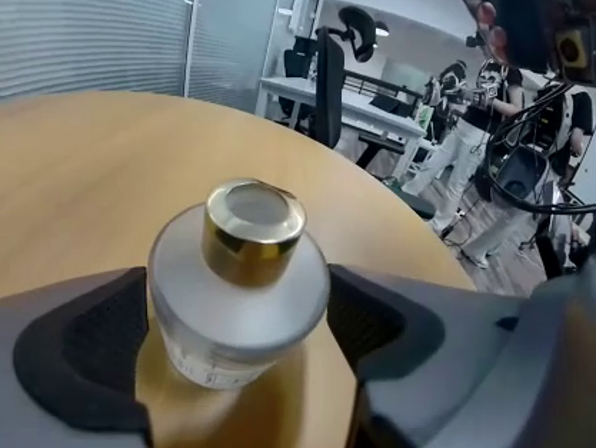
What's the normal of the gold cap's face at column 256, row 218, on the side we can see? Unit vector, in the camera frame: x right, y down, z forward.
(0.34, -0.56, -0.76)
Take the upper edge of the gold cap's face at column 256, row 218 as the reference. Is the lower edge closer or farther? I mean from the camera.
closer
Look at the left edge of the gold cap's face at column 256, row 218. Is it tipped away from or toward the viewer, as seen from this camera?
toward
